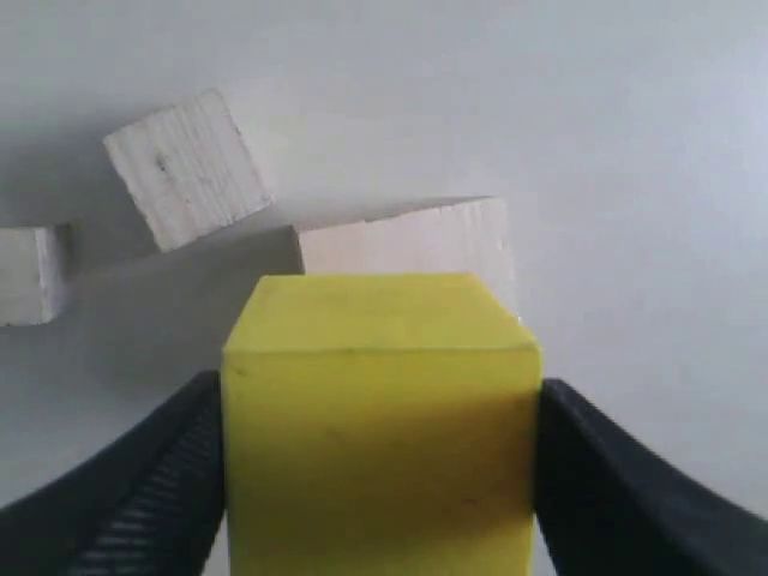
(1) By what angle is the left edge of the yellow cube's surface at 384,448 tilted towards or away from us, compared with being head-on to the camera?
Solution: 5° towards.
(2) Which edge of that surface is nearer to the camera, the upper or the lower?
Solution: Upper.
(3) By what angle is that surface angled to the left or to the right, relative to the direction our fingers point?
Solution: 4° right.
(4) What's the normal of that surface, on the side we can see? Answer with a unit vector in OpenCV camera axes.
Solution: [0.07, 0.22, -0.97]
